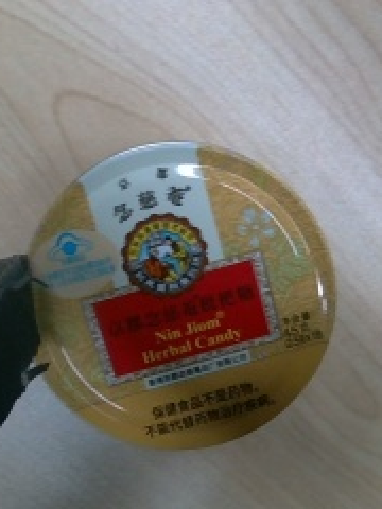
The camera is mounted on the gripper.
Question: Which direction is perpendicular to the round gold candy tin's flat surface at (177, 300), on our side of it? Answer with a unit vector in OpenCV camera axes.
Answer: x=0.06, y=0.18, z=-0.98

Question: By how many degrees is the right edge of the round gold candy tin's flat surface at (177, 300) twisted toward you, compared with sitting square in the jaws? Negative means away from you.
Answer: -2

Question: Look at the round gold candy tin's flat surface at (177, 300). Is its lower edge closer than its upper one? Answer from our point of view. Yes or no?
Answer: no

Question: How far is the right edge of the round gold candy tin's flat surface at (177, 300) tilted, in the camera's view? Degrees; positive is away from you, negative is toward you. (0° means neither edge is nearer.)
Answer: 2

